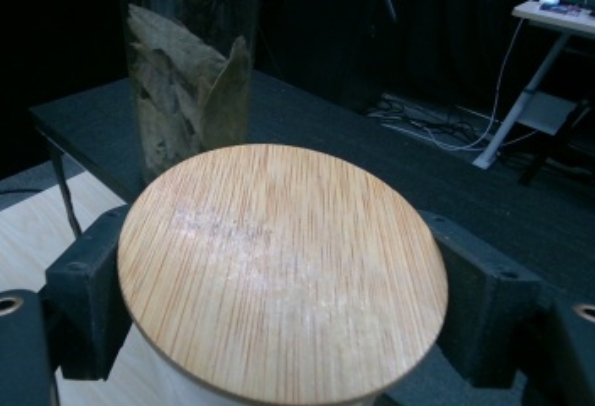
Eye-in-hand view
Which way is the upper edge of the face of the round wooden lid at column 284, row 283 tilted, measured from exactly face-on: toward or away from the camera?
away

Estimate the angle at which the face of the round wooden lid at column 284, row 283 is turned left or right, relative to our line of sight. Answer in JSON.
{"direction": "right", "degrees": 10}

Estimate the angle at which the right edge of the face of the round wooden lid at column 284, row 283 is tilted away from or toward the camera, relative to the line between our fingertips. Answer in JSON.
{"direction": "away", "degrees": 3}

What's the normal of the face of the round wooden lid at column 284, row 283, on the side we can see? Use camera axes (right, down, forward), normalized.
(0.17, -0.71, -0.68)

